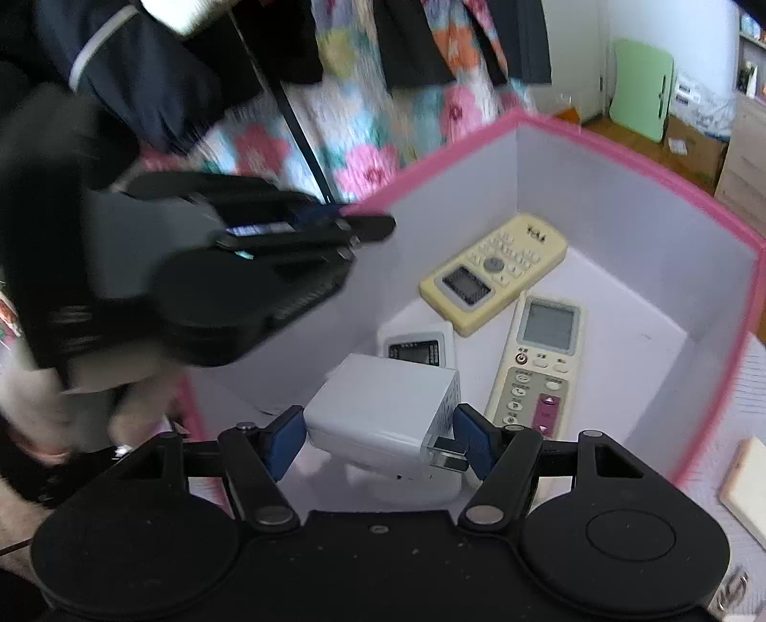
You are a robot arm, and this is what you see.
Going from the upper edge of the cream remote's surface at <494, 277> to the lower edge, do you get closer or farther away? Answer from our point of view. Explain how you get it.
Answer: Normal (right, down, forward): [-0.25, -0.54, -0.81]
Result: closer
